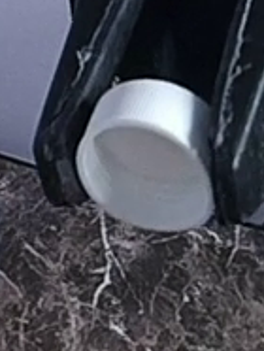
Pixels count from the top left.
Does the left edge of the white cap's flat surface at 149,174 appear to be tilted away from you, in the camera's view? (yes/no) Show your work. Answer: Normal (right, down, forward): (-0.34, 0.68, -0.65)
Result: yes
